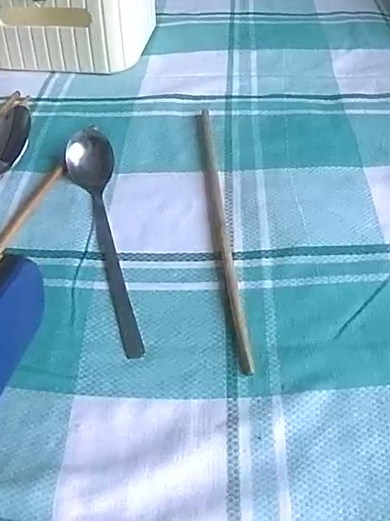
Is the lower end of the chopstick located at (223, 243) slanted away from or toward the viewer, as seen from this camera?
Toward the viewer.
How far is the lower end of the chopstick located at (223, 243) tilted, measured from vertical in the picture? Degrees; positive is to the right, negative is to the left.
10
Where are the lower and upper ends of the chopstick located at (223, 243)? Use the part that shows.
(248, 375) and (200, 110)
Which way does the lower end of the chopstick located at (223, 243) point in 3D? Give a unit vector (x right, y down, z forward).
x=0.09, y=0.76, z=-0.64
